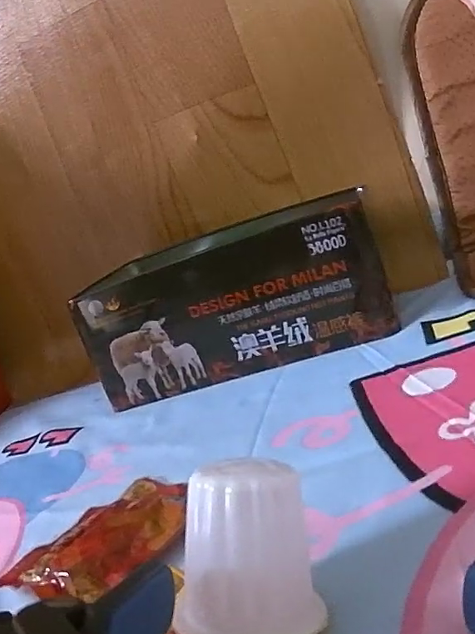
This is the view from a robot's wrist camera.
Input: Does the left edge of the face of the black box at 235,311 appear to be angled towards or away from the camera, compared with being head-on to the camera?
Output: Away.
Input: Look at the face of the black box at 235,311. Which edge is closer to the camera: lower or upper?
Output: Upper.
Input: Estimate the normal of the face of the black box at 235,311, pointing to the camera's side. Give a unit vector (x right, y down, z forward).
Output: (-0.21, 0.28, -0.94)
